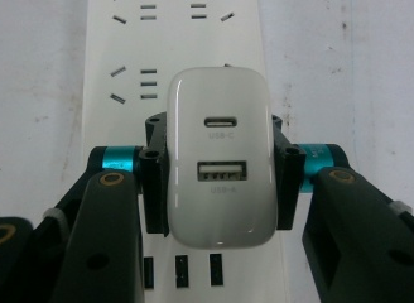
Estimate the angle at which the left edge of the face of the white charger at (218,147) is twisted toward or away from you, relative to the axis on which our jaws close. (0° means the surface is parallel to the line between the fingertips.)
Away by 3 deg.

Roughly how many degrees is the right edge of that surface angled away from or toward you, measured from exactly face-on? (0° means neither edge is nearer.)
Away by 4 deg.

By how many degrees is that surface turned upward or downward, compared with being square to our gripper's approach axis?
Up by 32 deg.

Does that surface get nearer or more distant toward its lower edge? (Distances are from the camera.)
Nearer.

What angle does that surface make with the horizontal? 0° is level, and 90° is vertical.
4 deg.

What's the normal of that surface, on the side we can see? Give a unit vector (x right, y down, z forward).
(0.02, -0.23, -0.97)

